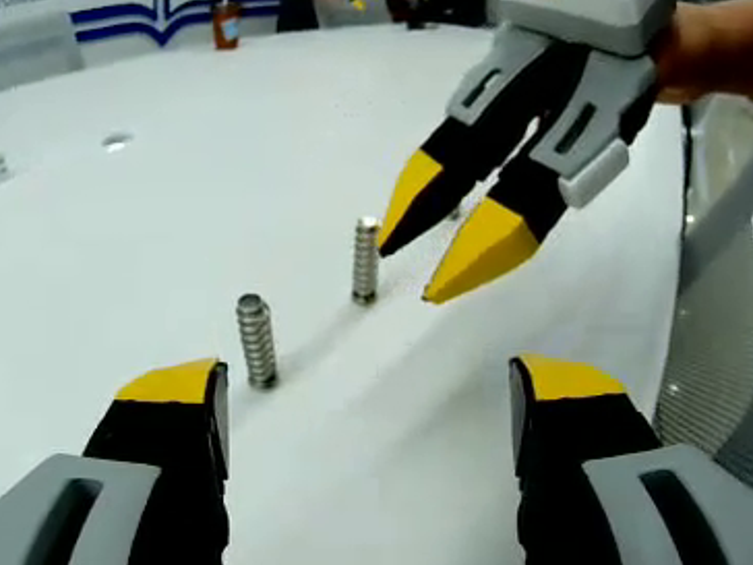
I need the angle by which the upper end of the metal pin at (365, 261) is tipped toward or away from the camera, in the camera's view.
39 degrees toward
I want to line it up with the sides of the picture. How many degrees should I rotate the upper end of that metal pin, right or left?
turn it 2 degrees left
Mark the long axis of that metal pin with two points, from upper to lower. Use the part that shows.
(366, 218) and (363, 305)
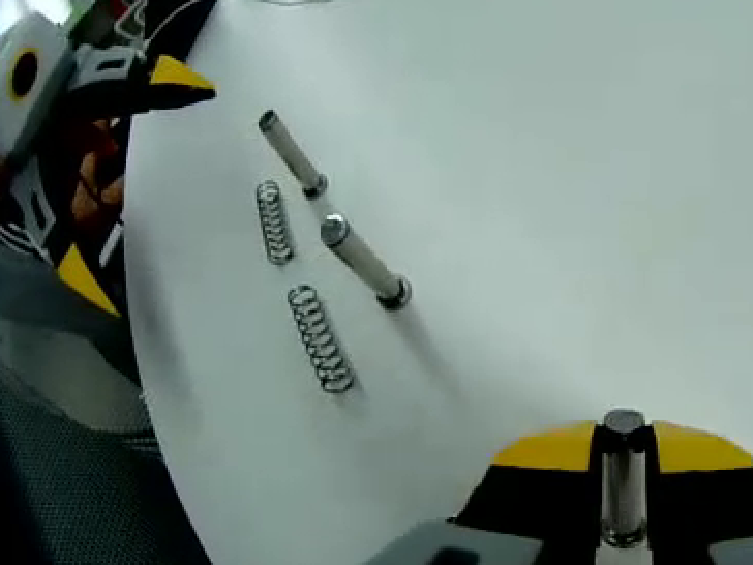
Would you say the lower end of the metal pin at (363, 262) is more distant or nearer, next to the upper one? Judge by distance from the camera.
more distant
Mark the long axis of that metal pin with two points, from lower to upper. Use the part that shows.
(405, 303) and (324, 220)
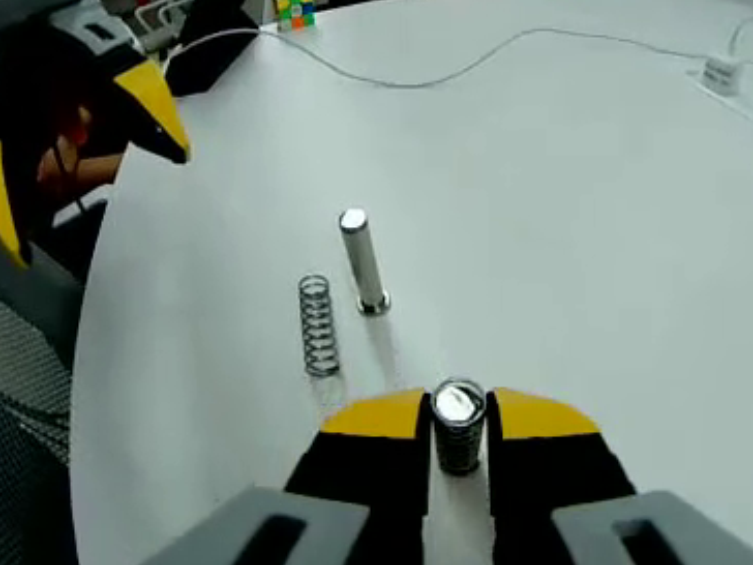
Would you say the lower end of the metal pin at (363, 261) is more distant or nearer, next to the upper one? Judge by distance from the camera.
more distant
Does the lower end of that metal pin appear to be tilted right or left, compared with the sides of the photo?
right
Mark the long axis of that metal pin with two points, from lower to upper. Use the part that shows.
(377, 314) and (350, 208)
